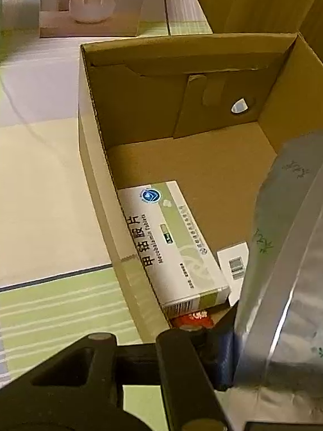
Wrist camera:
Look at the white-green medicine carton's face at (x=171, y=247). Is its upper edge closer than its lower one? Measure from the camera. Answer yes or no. no
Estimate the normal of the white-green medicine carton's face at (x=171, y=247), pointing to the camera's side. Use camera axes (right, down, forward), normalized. [0.09, -0.68, -0.73]
